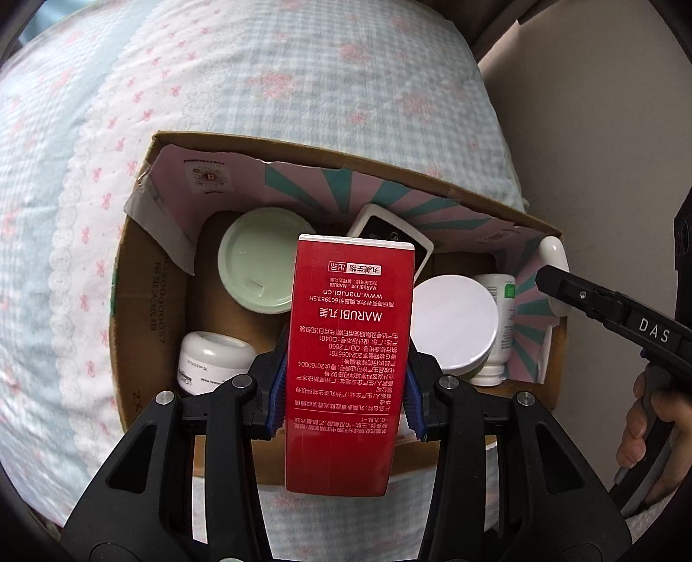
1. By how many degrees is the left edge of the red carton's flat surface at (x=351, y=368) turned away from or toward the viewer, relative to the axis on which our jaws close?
toward by 3 degrees
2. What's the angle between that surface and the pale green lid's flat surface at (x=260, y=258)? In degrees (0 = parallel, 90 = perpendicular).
14 degrees
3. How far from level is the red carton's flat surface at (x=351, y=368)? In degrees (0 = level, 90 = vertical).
14 degrees
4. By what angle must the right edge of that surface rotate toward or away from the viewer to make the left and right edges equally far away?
turn it toward the viewer by 5 degrees
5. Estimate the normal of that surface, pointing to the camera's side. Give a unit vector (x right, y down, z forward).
[0.06, -0.05, -1.00]
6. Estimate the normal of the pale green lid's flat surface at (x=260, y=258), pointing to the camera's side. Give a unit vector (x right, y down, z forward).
[0.30, -0.05, -0.95]
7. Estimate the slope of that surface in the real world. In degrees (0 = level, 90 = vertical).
0 degrees
